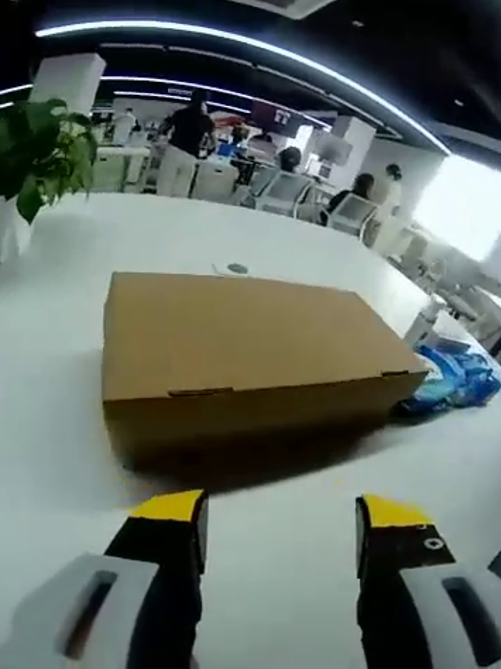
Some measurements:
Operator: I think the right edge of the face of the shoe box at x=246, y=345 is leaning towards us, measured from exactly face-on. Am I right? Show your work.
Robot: Normal (right, down, forward): x=0.25, y=-0.78, z=-0.57
Result: No
